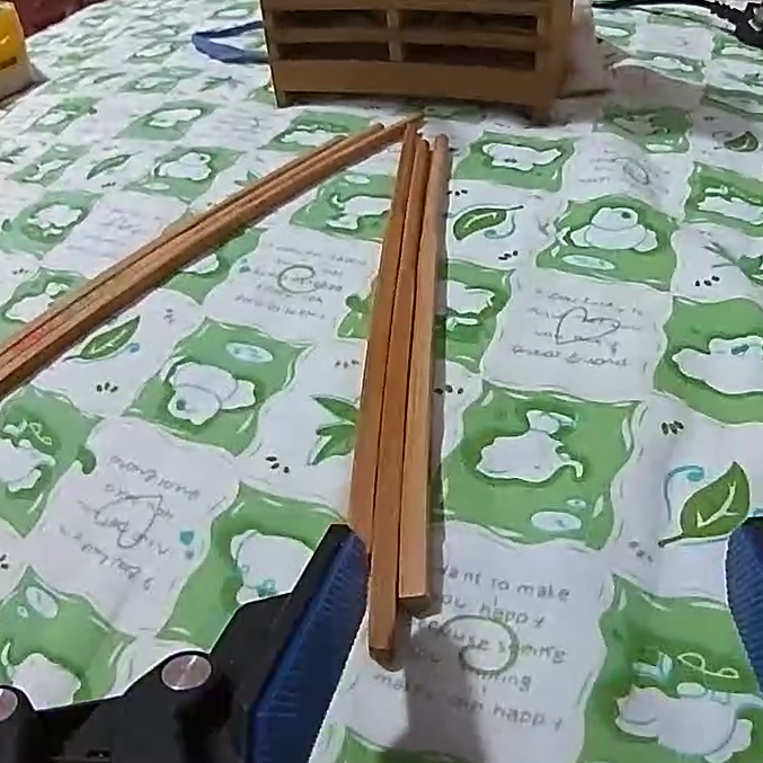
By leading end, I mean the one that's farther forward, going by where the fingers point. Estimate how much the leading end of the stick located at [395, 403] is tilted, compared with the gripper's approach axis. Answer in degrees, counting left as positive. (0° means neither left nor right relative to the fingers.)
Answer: 6
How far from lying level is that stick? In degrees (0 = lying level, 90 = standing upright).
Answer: 0°
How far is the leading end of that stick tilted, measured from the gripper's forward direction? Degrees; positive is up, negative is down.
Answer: 30
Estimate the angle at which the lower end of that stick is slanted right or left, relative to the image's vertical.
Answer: left by 4°
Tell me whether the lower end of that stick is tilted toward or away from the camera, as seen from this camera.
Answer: toward
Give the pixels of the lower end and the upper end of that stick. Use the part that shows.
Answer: [383, 666] and [422, 141]
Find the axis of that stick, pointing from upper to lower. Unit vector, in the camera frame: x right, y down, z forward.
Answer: (-0.08, 0.73, -0.68)
